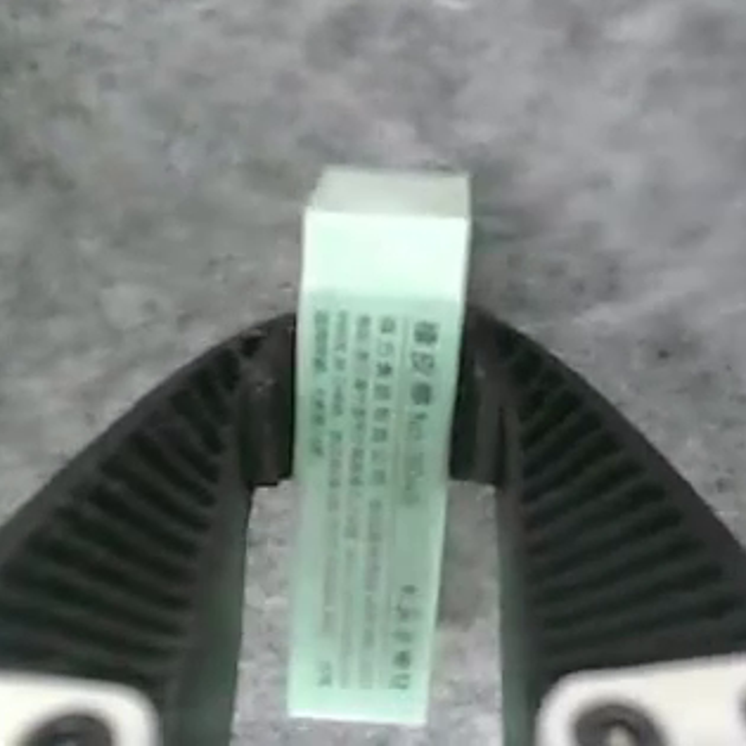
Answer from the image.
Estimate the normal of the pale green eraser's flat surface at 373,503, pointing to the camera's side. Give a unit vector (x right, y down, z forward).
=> x=-0.11, y=0.44, z=-0.89
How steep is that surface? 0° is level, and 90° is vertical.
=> 4 deg
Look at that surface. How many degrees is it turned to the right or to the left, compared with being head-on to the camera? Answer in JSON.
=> {"direction": "left", "degrees": 7}
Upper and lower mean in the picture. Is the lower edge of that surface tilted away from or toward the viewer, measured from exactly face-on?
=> Away
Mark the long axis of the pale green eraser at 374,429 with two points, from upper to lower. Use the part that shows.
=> 390,169 and 356,724
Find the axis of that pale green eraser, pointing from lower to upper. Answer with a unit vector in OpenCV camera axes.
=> x=0.05, y=-0.89, z=-0.46
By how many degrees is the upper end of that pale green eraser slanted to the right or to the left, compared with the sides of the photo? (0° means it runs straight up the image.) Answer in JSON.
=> {"direction": "right", "degrees": 4}
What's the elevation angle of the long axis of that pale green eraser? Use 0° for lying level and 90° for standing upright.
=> 2 deg
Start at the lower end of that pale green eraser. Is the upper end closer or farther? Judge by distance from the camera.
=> Closer
